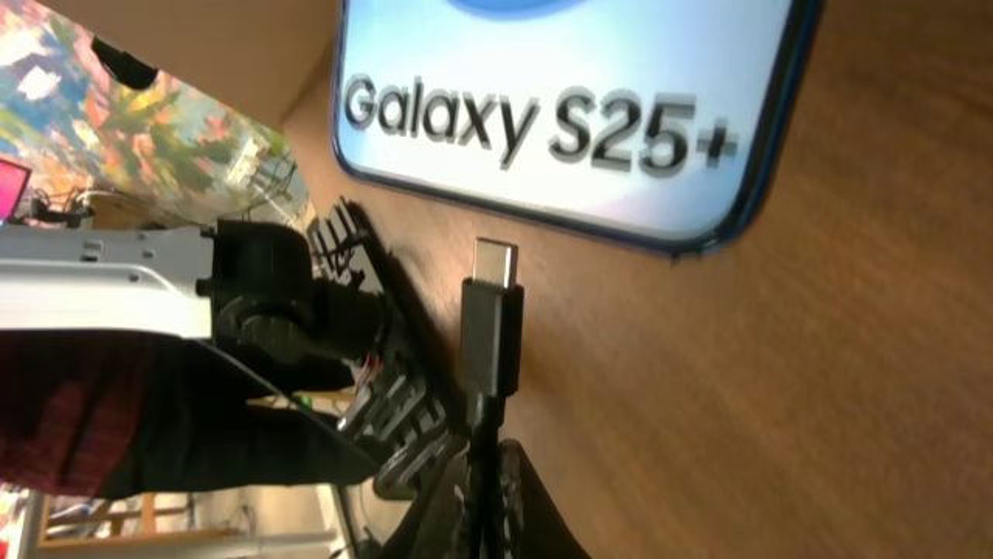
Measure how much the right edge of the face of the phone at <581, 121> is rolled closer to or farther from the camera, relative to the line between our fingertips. closer by 33°
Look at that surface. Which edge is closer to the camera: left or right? right
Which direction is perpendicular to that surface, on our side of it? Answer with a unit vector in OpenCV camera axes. x=-0.54, y=0.06, z=-0.84
